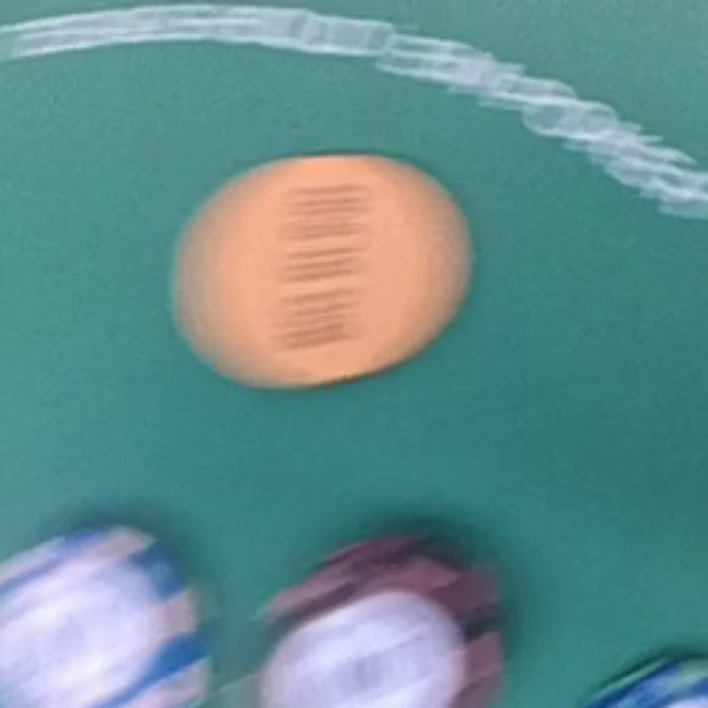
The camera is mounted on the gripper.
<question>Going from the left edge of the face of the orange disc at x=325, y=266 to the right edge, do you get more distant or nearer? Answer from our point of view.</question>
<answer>Nearer</answer>
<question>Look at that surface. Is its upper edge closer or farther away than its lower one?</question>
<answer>Farther away</answer>
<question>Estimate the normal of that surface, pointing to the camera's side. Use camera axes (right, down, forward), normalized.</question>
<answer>[-0.11, -0.28, -0.95]</answer>
